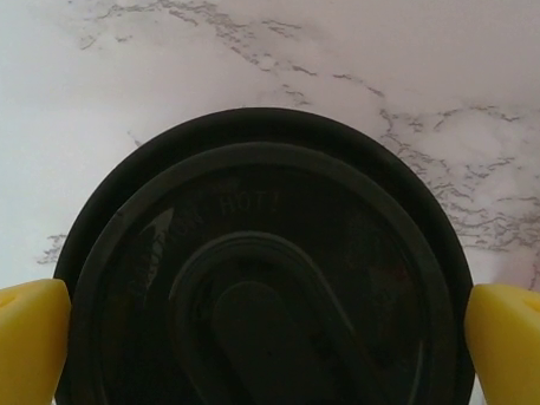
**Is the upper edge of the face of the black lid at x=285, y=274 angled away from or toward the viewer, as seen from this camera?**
Toward

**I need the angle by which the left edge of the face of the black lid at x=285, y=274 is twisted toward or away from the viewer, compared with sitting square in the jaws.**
Away by 1 deg

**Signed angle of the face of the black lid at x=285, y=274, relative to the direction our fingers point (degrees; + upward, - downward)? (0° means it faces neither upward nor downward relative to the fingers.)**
28

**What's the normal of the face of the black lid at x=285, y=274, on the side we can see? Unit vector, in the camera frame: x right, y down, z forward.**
x=-0.02, y=0.11, z=-0.99

